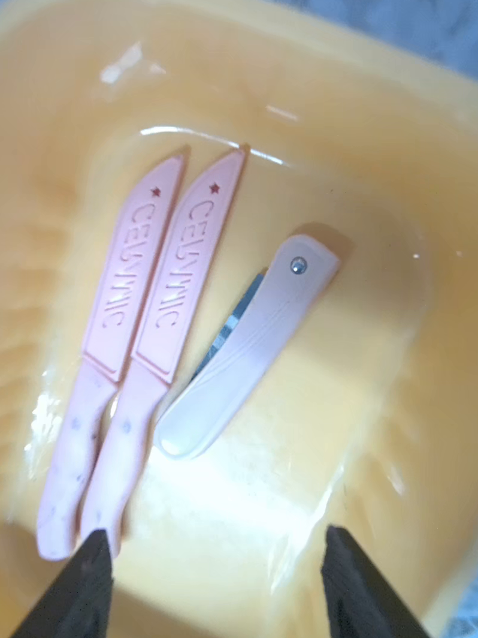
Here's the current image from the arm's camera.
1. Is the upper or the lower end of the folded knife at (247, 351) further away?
The lower end.
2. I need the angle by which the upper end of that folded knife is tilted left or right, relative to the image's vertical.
35° right.
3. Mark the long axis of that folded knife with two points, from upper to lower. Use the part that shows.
(323, 244) and (171, 460)
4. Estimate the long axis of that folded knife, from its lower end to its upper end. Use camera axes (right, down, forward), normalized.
x=0.58, y=-0.79, z=-0.18
